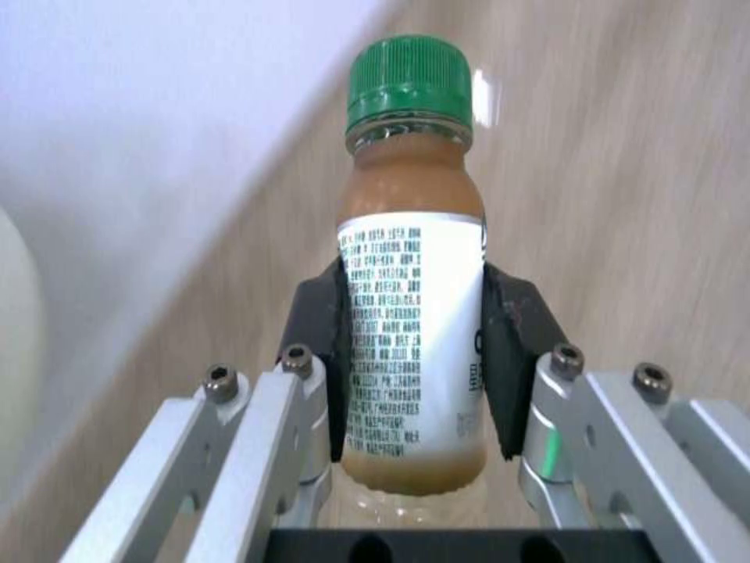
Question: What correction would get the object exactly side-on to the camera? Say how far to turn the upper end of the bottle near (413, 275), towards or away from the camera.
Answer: turn it towards the camera by 7 degrees

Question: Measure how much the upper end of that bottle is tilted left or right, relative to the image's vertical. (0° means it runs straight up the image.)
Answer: left by 2 degrees

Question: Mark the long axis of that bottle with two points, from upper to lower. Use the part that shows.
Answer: (403, 36) and (422, 512)

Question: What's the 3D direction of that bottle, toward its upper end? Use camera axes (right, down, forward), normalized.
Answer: x=-0.04, y=-0.99, z=0.09

